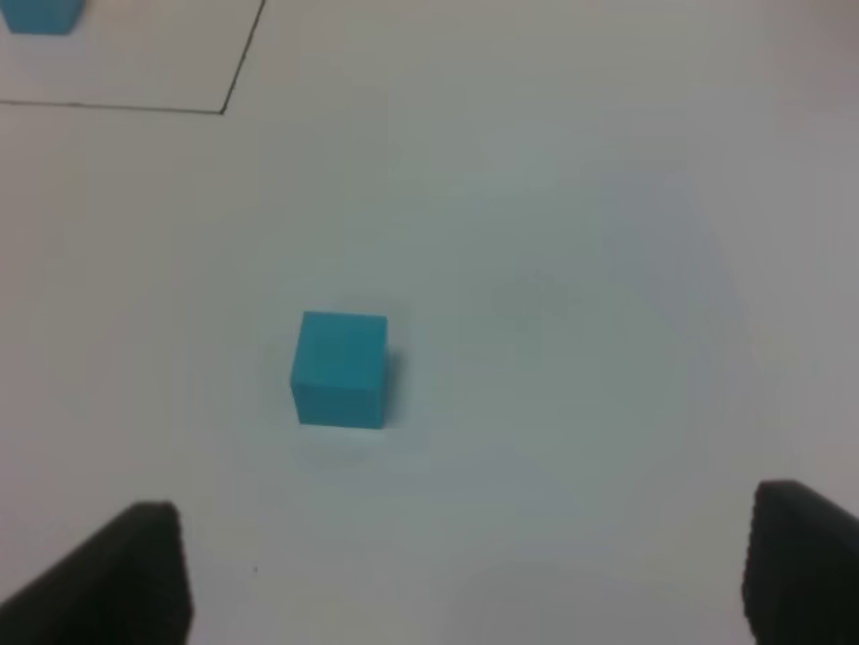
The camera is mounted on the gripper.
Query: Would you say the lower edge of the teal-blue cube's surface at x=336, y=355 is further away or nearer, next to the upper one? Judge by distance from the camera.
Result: Nearer.
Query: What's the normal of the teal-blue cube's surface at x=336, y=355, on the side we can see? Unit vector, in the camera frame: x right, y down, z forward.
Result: (0.03, -0.58, -0.81)
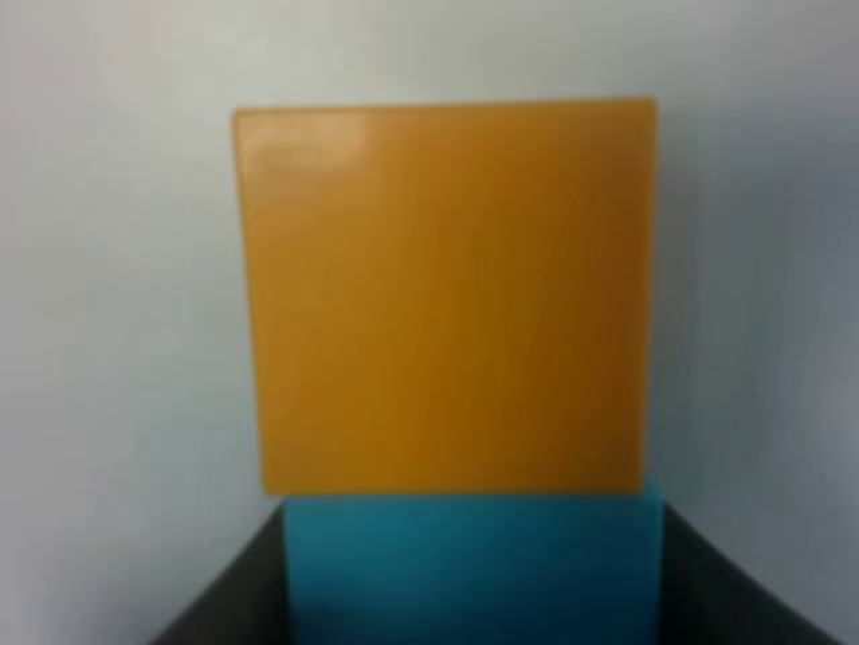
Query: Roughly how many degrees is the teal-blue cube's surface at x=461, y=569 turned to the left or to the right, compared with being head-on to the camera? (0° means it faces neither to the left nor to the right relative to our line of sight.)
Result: Left by 1 degree.
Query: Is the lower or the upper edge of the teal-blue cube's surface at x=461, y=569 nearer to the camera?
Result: Upper.
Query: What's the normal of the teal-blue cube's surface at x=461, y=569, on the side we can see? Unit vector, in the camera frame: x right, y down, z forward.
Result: (-0.05, 0.24, -0.97)
